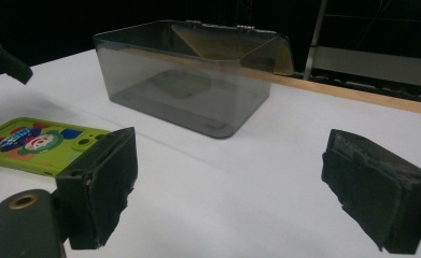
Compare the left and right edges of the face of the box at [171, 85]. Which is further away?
The left edge
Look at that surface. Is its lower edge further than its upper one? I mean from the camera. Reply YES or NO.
YES
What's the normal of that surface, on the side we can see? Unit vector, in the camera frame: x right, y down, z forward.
[-0.52, 0.47, -0.72]
